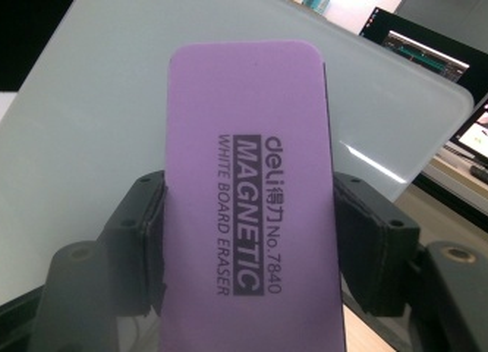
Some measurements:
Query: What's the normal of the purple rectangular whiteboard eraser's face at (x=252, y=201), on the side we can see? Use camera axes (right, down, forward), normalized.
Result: (-0.01, -0.15, -0.99)
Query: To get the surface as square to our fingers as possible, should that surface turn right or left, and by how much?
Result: Turn it 6° right.
